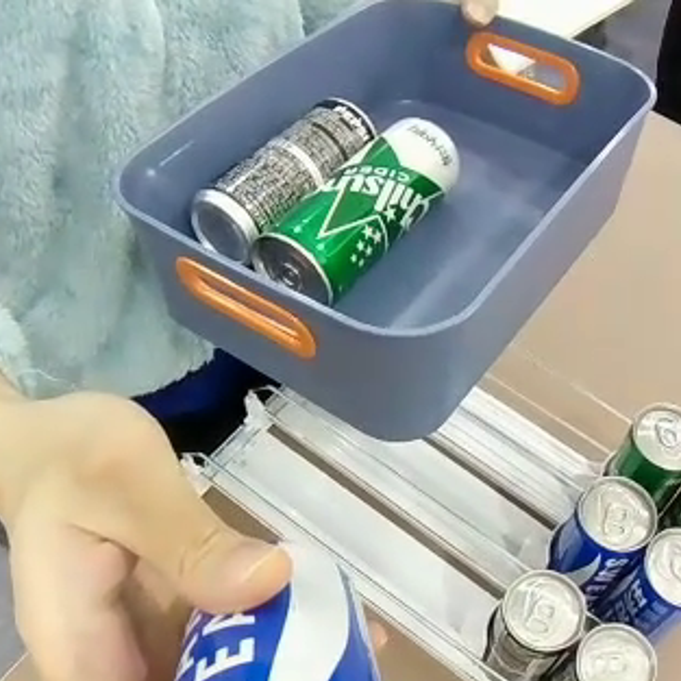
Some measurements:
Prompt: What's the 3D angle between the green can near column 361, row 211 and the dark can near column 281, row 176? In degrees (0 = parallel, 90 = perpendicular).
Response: 2 degrees

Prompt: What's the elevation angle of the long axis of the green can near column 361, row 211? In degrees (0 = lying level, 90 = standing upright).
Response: 2 degrees

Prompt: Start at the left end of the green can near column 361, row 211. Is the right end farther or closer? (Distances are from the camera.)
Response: farther

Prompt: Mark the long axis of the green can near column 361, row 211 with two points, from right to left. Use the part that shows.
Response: column 445, row 134 and column 278, row 290

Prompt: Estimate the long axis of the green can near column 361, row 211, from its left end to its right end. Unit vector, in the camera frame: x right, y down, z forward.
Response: (0.61, -0.65, 0.45)

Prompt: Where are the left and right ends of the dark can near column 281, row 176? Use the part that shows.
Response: column 201, row 243 and column 363, row 112

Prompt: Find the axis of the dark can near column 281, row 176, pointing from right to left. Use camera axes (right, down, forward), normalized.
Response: (-0.61, 0.63, -0.47)

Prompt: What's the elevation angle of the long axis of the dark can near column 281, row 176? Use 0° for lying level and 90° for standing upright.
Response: 0 degrees

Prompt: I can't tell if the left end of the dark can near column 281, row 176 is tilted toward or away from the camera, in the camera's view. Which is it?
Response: toward

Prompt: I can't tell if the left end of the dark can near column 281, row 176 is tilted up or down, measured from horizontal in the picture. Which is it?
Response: down

